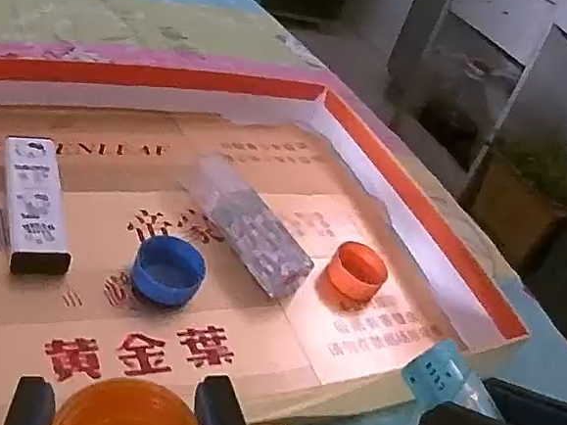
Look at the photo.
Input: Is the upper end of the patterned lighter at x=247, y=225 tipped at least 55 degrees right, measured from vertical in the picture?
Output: Nope
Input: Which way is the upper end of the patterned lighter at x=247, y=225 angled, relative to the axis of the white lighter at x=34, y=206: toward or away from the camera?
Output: Toward the camera
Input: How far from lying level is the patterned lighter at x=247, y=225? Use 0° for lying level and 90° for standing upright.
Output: 4 degrees
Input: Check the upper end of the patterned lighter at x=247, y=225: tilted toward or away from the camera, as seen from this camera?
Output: Away from the camera
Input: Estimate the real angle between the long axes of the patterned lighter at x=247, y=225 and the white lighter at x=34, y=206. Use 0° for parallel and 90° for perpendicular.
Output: 19 degrees
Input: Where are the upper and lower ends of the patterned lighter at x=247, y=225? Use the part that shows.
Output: x=195, y=162 and x=298, y=289
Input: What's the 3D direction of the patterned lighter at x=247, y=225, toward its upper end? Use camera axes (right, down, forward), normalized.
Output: x=-0.59, y=-0.68, z=0.43
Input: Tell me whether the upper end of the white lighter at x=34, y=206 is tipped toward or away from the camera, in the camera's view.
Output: Away from the camera
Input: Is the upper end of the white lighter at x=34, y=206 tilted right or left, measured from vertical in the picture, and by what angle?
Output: Left by 5 degrees
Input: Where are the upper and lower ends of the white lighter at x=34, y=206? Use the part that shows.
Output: x=28, y=134 and x=40, y=278
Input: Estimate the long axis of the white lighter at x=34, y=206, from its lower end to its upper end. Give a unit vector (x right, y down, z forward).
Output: x=-0.33, y=-0.71, z=0.62
